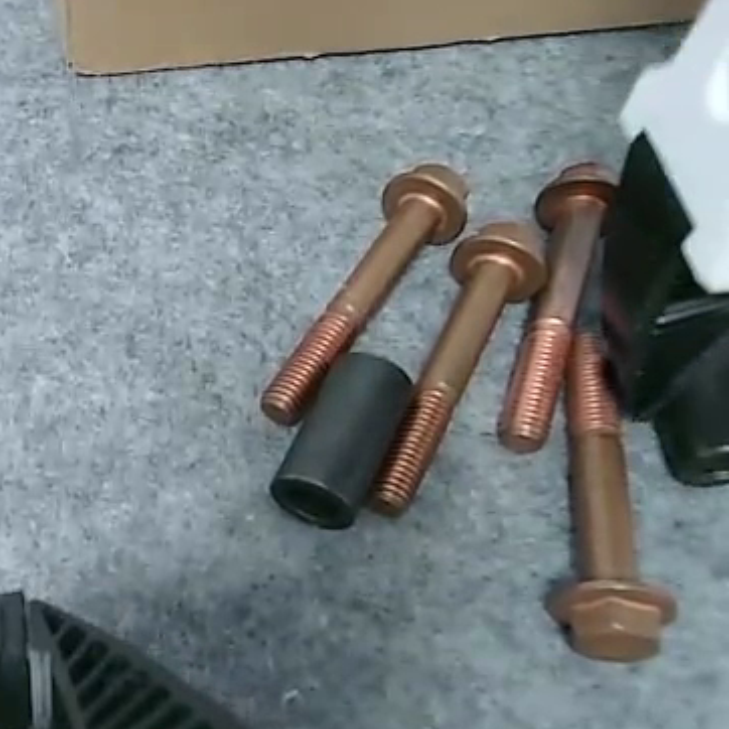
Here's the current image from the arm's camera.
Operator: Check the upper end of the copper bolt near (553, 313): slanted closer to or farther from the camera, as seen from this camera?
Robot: Farther.
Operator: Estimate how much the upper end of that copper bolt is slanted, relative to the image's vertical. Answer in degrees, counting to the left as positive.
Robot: -13
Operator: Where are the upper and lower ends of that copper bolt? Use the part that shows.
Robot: (589, 163) and (520, 452)
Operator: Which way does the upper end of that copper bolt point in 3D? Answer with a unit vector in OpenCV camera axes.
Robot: x=0.24, y=-0.80, z=0.55
